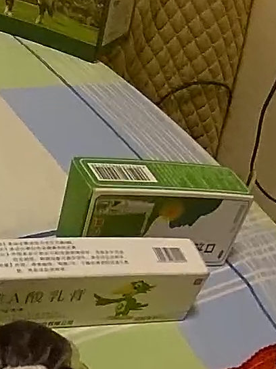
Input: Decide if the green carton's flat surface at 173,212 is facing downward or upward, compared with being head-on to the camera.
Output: downward
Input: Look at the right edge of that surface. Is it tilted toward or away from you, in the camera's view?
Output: away from me
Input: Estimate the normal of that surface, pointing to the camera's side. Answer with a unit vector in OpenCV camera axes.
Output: [0.43, 0.54, -0.72]
